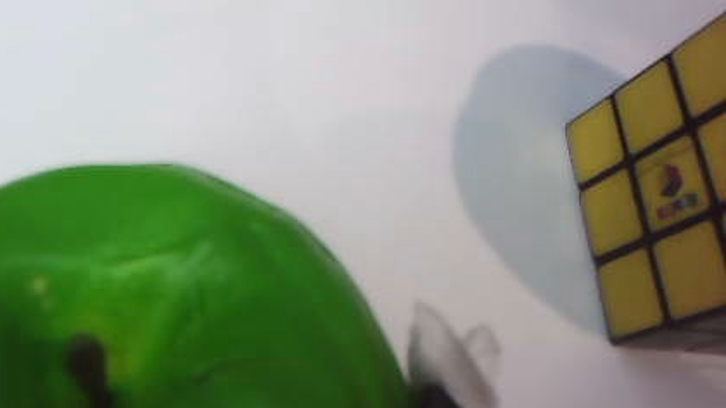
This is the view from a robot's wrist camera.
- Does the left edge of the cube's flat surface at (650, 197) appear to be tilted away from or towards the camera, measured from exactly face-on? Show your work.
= Normal (right, down, forward): [-0.91, -0.09, -0.40]
Result: away from the camera
